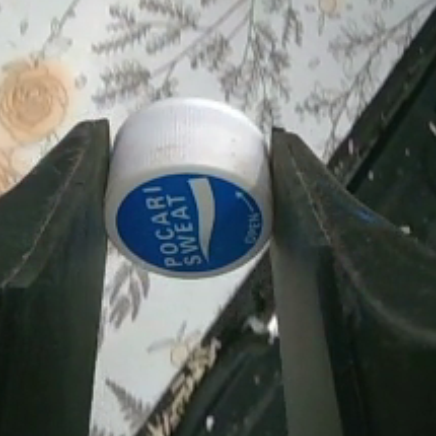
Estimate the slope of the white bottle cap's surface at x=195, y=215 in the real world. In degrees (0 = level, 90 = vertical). 43°.
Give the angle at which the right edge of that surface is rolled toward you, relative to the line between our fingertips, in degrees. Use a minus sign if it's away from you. -1
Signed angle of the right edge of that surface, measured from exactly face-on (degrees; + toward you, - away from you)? 0
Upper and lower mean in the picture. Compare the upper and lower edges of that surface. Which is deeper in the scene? The lower edge.
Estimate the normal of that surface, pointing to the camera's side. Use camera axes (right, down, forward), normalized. x=0.03, y=0.69, z=-0.72
